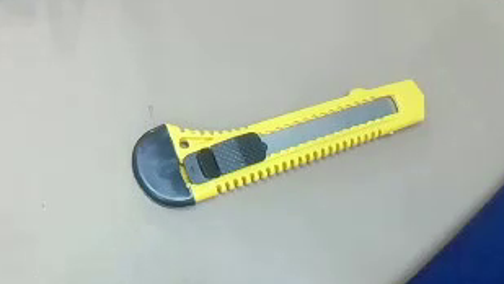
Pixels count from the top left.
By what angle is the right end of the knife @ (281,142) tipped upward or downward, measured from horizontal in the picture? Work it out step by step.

Ends: right (425,101); left (137,187)
Result: 17° up

